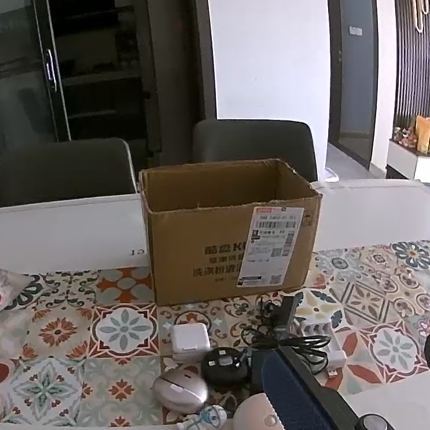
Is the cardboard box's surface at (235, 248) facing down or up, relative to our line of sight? Down
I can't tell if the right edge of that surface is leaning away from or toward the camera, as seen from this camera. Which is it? Away
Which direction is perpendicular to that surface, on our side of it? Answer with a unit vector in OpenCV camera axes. (0.25, 0.48, -0.84)
